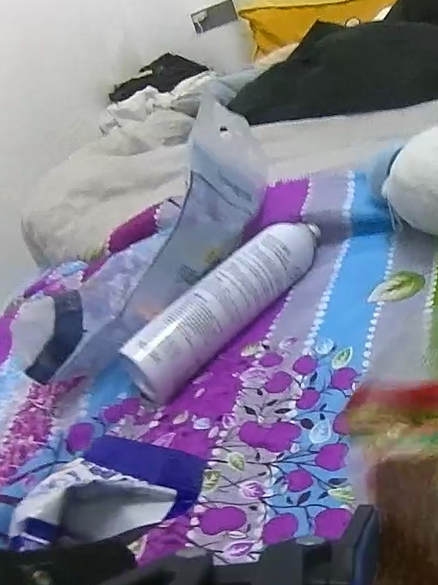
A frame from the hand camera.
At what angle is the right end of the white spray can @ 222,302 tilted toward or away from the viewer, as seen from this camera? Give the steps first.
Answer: Ends: right 314,225; left 135,385
Axis, left to right (right, down, forward): (0.69, -0.59, 0.43)
Result: Away by 26°
